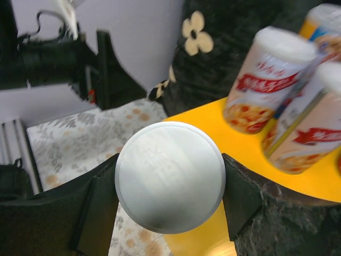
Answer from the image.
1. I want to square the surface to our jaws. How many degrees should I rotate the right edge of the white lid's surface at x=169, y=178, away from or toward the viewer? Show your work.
Normal (right, down, forward): x=-0.01, y=-0.16, z=-0.99
Line between the fingertips: x=1.00, y=0.00, z=-0.02
Result: 0°
